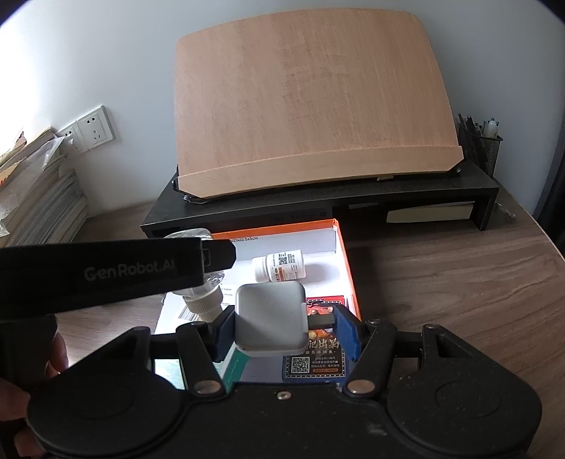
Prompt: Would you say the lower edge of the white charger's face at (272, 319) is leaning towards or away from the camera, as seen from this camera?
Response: towards

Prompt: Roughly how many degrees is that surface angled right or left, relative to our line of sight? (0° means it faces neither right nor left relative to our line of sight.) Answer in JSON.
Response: {"direction": "left", "degrees": 5}

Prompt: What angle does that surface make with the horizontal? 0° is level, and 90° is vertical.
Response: 19 deg

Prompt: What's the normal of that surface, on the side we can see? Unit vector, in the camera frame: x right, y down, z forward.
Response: x=-0.06, y=-0.54, z=-0.84

